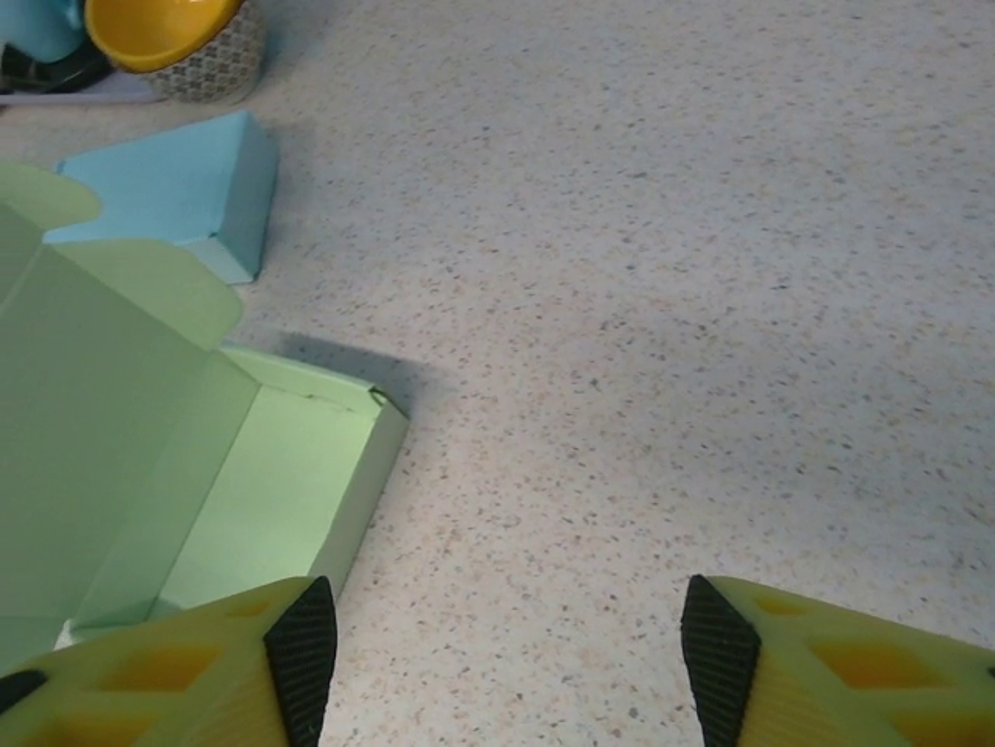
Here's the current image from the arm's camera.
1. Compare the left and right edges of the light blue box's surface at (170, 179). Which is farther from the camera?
Left
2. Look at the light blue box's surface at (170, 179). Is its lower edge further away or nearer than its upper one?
Nearer
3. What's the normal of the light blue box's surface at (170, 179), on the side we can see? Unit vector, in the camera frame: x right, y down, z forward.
(-0.25, -0.40, -0.88)
